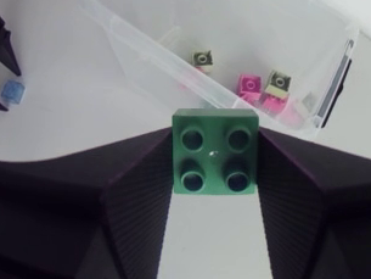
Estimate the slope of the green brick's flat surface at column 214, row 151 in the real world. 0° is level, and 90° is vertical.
37 degrees

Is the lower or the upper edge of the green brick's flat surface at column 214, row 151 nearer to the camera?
upper

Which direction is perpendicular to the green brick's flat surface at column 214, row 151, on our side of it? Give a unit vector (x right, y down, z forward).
x=-0.11, y=0.28, z=-0.95

